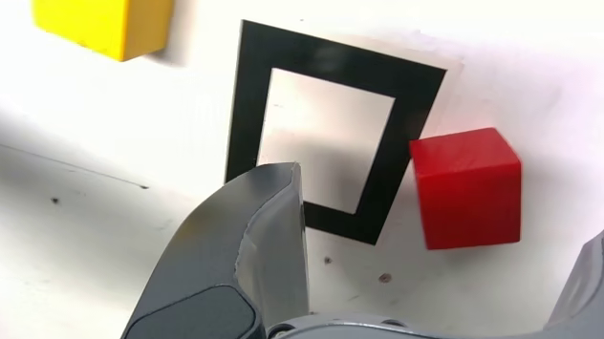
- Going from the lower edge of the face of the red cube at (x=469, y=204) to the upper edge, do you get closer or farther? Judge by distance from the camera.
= closer
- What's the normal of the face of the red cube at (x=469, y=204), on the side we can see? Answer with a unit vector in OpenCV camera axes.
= [-0.16, 0.44, -0.88]
